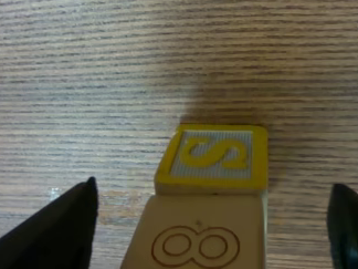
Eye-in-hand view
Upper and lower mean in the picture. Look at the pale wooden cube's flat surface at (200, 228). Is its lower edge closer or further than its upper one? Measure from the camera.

closer

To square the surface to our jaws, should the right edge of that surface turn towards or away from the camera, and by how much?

turn it 5° away from the camera

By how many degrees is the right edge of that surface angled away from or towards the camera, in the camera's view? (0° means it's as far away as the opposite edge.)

8° towards

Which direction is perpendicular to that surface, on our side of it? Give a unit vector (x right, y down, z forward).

(-0.12, -0.84, -0.54)

